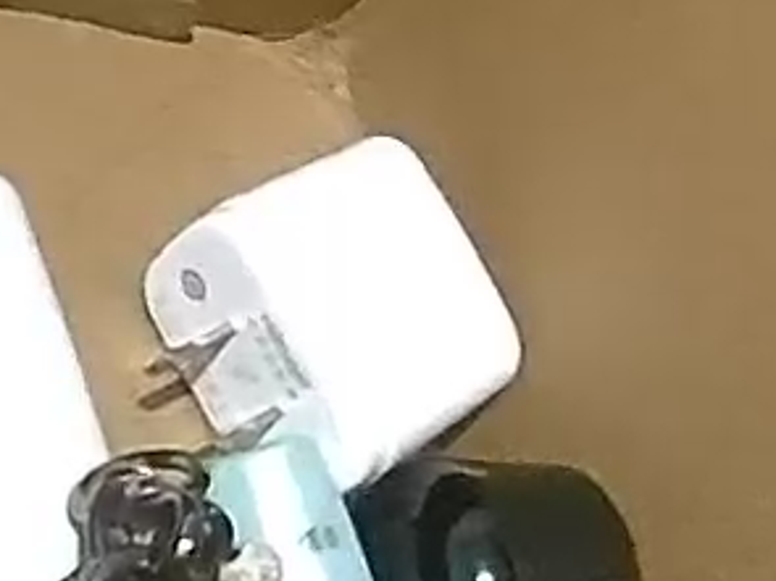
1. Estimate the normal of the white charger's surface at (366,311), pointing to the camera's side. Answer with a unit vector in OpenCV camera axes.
(0.63, -0.41, -0.66)
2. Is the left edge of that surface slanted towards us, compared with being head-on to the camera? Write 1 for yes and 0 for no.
1
